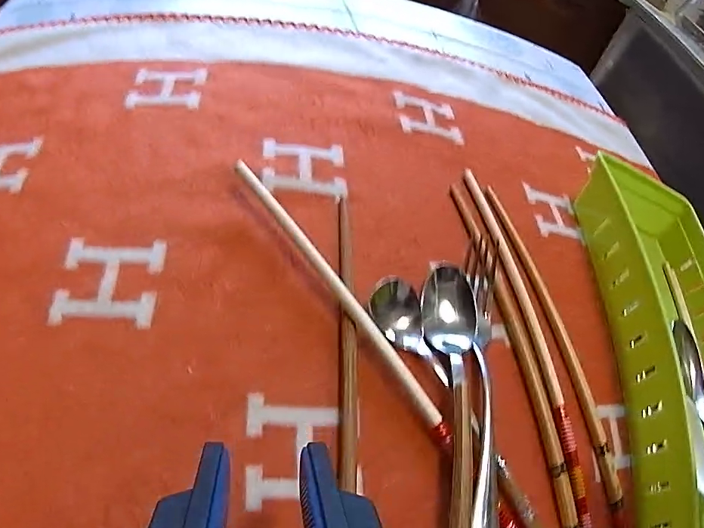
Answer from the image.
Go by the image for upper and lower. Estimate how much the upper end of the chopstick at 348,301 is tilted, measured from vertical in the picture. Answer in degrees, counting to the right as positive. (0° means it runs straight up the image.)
-37

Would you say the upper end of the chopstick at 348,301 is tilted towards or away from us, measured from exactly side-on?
away

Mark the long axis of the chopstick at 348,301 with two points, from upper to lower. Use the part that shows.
236,162 and 451,445

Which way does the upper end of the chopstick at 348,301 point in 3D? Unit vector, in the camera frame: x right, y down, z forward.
(-0.60, -0.75, 0.29)

